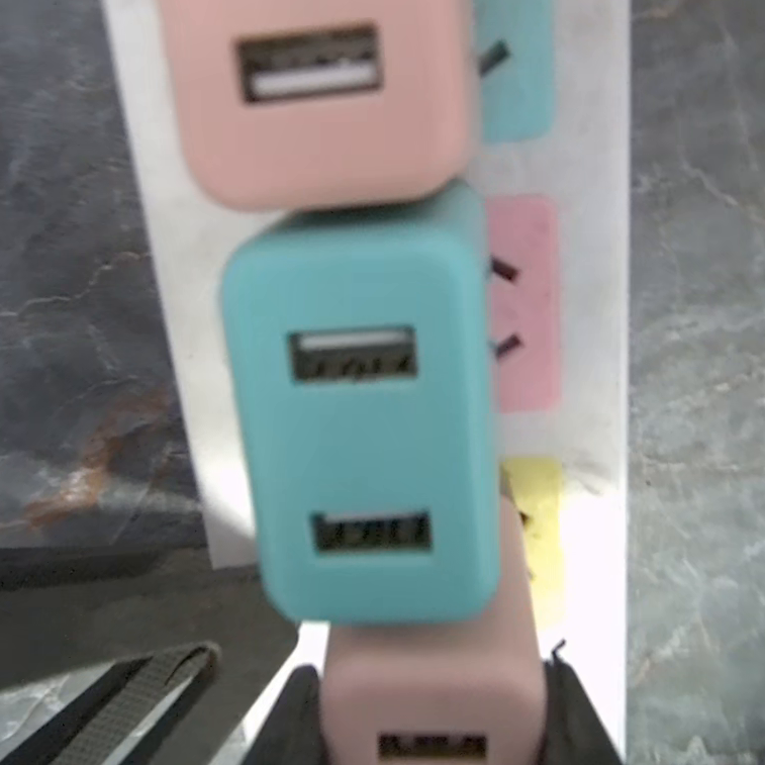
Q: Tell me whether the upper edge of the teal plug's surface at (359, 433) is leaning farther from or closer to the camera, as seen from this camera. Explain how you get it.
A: Normal (right, down, forward): (-0.10, 0.34, -0.93)
Result: closer to the camera
